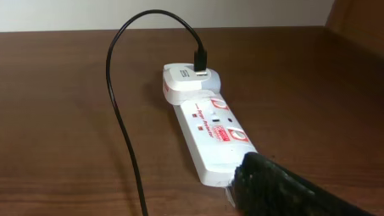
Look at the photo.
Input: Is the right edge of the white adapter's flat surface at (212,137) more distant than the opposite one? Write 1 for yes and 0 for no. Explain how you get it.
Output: Normal (right, down, forward): x=0.16, y=-0.77, z=-0.62
Result: 1
